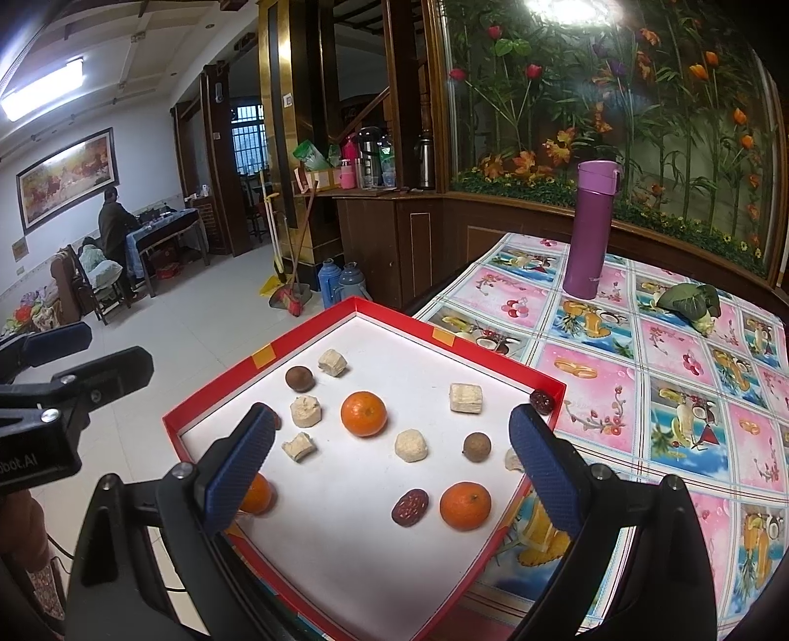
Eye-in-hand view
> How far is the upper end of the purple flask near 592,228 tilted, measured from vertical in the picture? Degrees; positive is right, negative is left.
10
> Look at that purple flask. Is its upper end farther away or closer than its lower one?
Closer.
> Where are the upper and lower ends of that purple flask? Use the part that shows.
601,158 and 576,297
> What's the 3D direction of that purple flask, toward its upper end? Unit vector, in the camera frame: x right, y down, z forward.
[-0.04, -0.83, -0.55]
